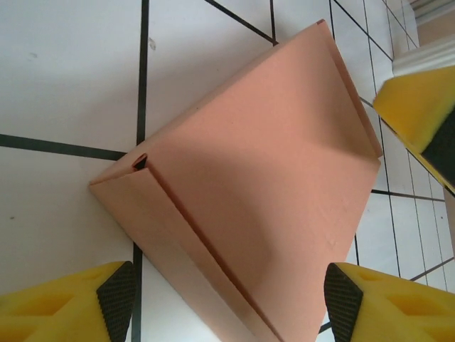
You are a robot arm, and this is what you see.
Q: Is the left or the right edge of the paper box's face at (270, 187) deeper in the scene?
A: The right edge
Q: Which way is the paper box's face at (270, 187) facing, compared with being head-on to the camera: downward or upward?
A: Upward
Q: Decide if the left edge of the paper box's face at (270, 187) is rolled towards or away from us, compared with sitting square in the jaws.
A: Towards us
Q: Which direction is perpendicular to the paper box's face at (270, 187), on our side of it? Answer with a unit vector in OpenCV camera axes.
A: x=0.66, y=-0.15, z=-0.74
